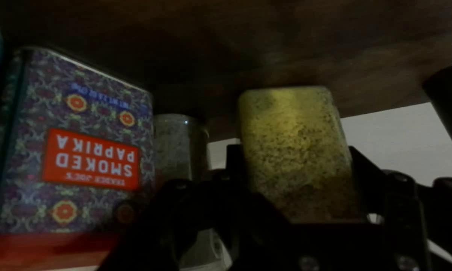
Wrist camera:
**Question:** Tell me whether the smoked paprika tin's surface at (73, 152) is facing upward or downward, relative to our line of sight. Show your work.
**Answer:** Normal (right, down, forward): x=0.75, y=-0.34, z=-0.56
Result: Up.

